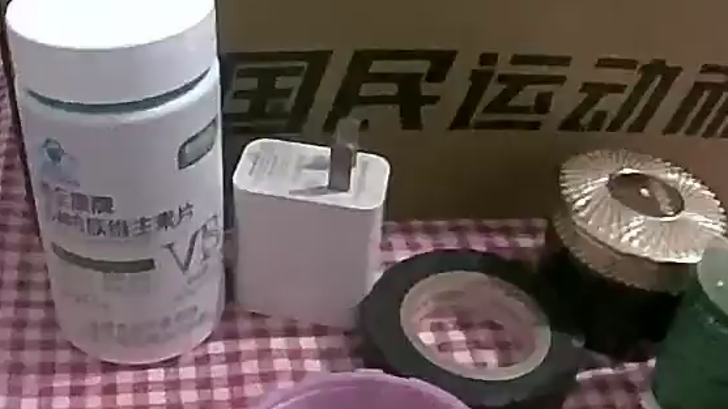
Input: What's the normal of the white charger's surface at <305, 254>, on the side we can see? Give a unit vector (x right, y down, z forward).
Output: x=-0.05, y=0.57, z=-0.82
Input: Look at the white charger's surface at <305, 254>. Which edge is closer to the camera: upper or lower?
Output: The upper edge
